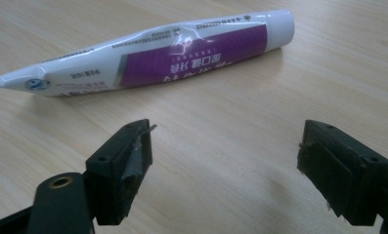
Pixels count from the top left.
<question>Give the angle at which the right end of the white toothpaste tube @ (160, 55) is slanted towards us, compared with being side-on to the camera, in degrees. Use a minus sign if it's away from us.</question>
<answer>-3</answer>
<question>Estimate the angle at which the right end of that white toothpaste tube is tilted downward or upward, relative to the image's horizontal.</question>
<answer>Up by 13 deg</answer>
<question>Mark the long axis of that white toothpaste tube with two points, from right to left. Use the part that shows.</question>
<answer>(293, 24) and (3, 92)</answer>
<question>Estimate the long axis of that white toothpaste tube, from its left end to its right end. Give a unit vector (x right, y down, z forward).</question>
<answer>[0.96, -0.28, 0.11]</answer>
